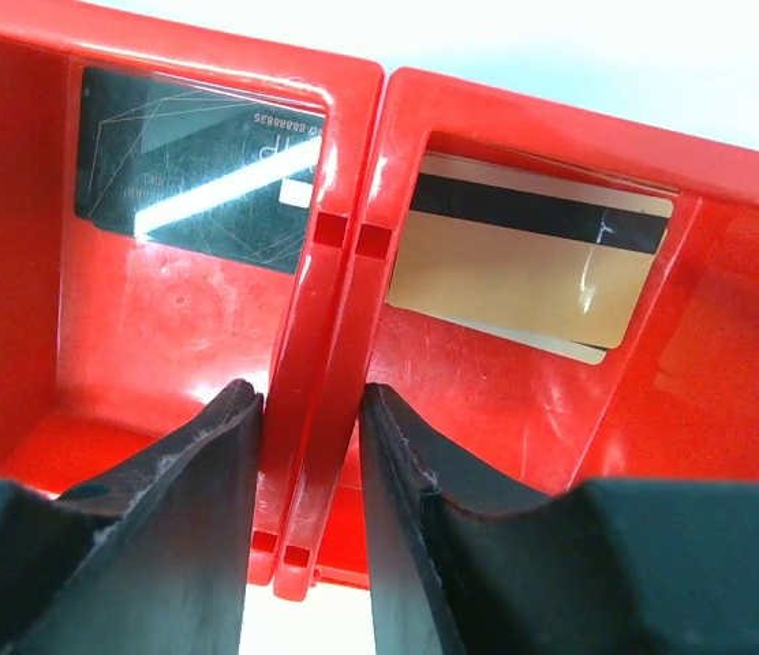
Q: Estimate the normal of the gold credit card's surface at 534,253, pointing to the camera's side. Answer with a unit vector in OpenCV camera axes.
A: x=0.08, y=0.41, z=-0.91
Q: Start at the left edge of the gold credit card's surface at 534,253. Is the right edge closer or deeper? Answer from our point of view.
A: deeper
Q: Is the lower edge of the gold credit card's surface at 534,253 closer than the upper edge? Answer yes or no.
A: no
